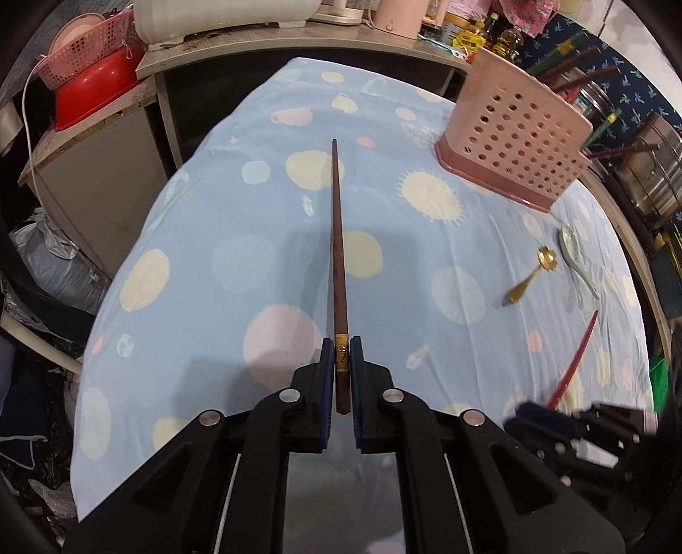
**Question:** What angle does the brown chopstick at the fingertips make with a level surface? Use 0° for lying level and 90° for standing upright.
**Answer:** 7 degrees

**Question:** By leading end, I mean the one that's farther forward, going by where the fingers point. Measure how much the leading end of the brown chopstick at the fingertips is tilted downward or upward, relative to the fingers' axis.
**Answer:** 40 degrees up

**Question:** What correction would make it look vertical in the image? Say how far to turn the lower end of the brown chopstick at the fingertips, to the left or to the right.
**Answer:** turn it 2 degrees left

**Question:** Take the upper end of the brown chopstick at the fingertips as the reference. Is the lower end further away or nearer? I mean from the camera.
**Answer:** nearer

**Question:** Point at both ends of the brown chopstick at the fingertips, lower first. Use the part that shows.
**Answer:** [344, 414] and [334, 138]

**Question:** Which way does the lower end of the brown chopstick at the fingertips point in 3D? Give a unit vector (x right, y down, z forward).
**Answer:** (0.03, 0.82, -0.57)

